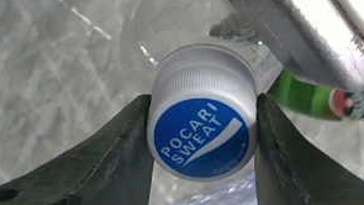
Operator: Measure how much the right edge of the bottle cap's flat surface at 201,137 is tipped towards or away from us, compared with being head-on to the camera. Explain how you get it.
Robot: Normal (right, down, forward): [-0.05, 0.44, -0.90]
Result: Towards by 1°.
